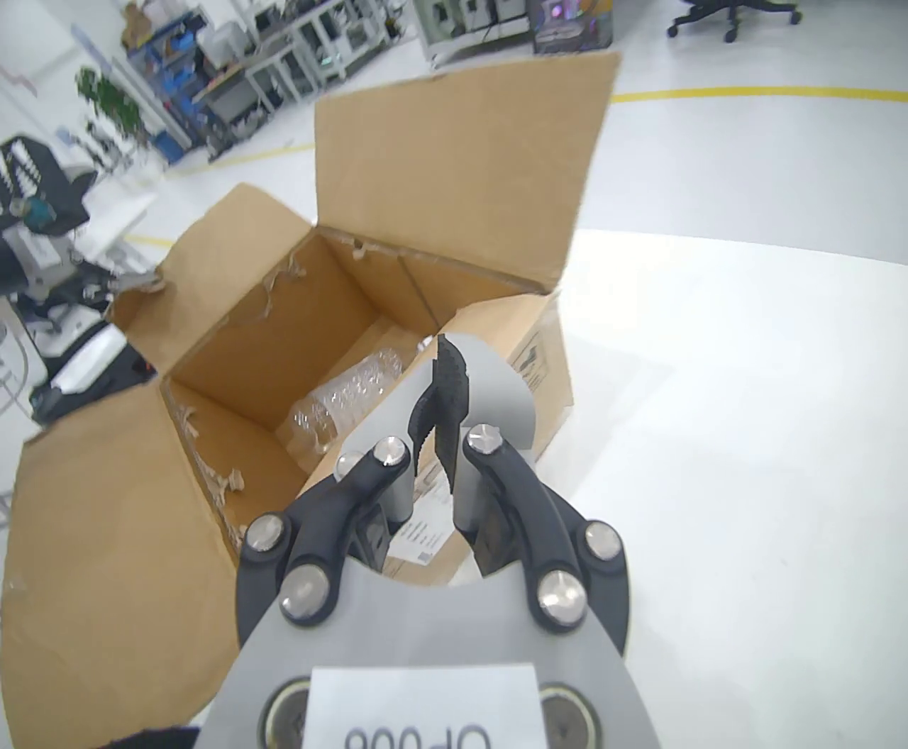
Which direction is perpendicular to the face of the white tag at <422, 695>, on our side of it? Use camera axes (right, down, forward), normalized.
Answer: x=0.04, y=-0.75, z=-0.66
